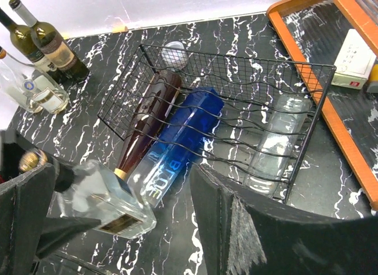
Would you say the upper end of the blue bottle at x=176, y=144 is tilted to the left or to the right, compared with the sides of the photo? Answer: right
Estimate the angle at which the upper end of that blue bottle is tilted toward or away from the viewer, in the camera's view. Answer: 15° away
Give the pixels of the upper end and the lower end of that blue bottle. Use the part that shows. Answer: x=213, y=88 and x=141, y=198
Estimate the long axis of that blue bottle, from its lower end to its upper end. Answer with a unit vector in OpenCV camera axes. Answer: [0.52, -0.81, 0.28]
